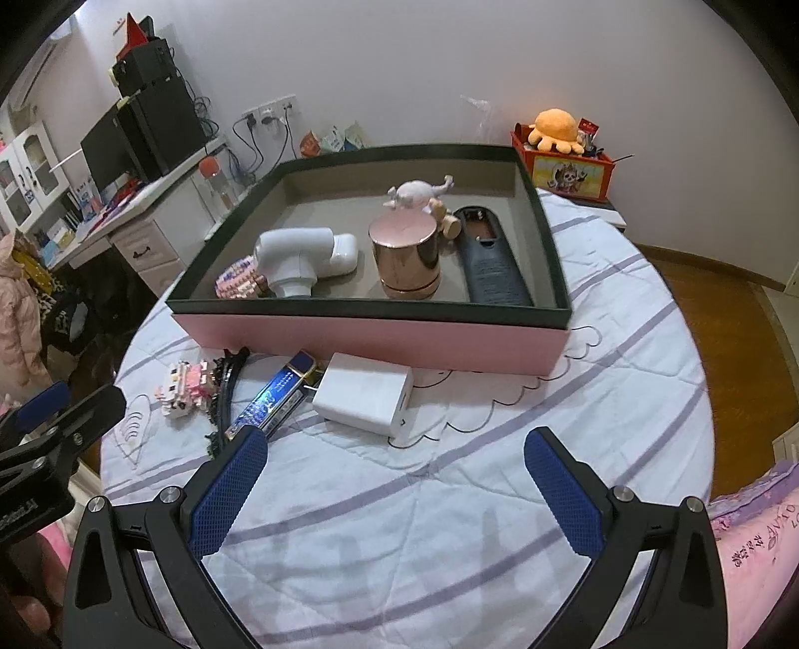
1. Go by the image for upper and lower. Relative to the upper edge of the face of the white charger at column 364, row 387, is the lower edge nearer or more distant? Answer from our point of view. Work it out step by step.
Normal (right, down, forward): [-0.15, -0.60, -0.79]
Result: Nearer
